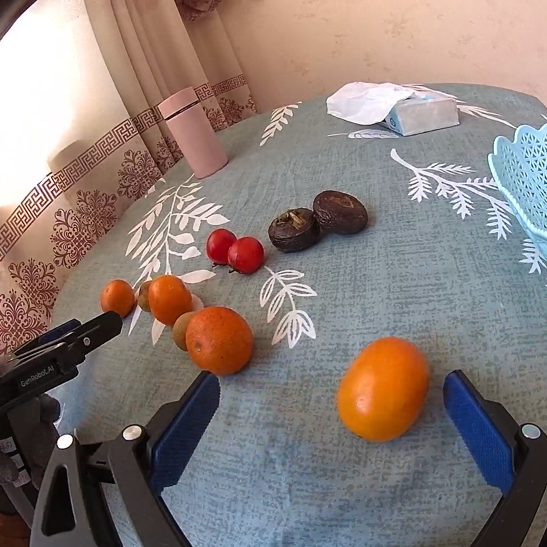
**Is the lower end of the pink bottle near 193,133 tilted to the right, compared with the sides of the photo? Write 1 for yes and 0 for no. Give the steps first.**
Ends: lower 214,173; upper 174,93
Result: 1

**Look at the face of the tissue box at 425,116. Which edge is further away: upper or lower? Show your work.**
Normal (right, down, forward): (0.09, 0.62, -0.77)
Result: Lower

